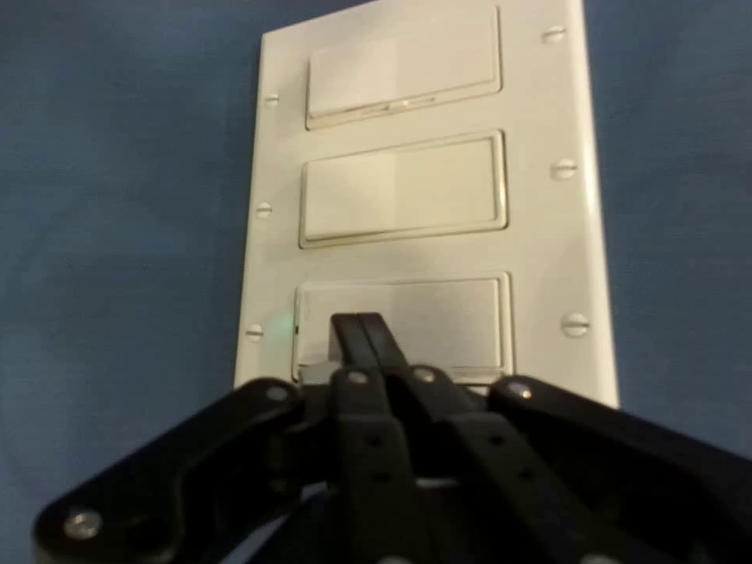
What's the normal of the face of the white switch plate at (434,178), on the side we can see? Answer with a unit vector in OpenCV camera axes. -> [-0.25, -0.28, -0.93]
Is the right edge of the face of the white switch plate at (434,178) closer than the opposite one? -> Yes.
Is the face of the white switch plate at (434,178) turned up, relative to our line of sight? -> Yes.
